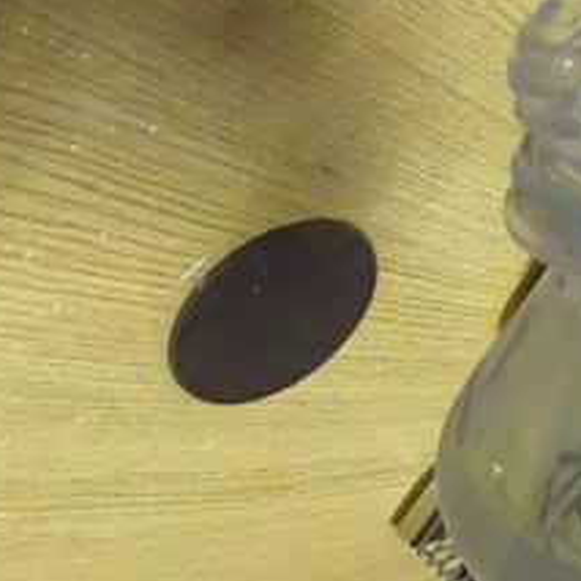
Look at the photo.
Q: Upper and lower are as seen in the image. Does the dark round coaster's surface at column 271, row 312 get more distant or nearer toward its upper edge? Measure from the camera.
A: Nearer
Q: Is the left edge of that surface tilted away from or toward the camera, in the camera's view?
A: Toward the camera
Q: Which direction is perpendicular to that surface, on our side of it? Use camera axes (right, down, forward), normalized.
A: (0.55, 0.58, -0.59)
